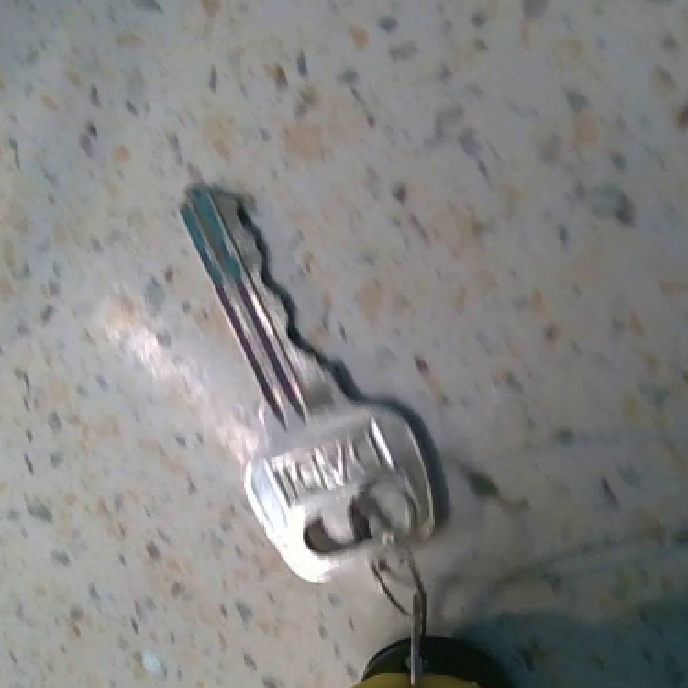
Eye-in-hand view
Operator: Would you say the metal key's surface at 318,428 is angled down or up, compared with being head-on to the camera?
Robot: down
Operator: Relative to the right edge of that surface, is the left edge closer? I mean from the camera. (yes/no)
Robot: no
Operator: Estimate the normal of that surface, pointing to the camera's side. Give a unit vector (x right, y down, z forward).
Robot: (-0.33, 0.11, -0.94)
